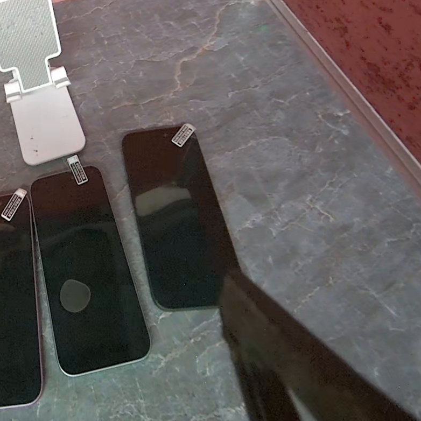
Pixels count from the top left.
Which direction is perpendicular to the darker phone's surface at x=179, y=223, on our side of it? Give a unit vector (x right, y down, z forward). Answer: (0.19, -0.36, -0.91)
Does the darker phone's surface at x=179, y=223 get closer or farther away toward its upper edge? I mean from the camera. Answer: farther away
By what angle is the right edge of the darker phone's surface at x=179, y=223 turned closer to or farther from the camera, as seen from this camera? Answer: farther from the camera by 8 degrees
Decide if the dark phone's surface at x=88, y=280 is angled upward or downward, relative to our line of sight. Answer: upward
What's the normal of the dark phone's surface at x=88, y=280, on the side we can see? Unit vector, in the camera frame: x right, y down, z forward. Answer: (0.23, -0.37, -0.90)
